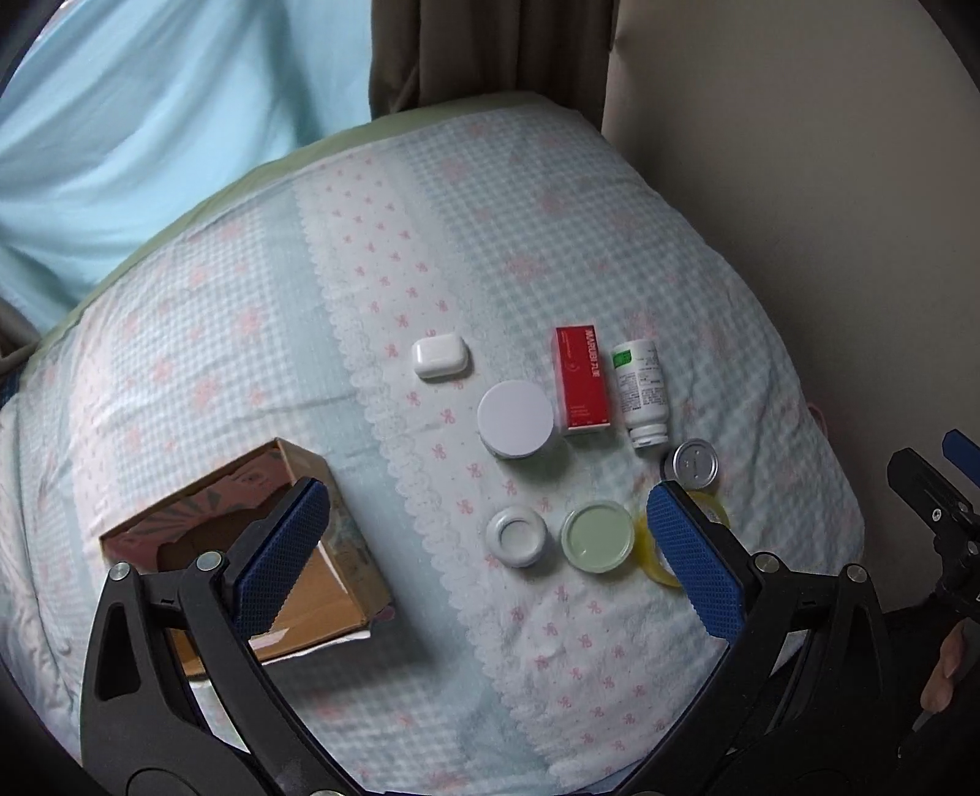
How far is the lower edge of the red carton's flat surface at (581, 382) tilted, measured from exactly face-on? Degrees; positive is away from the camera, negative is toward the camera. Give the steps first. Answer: Normal (right, down, forward): (-0.03, -0.26, -0.97)
Result: -18
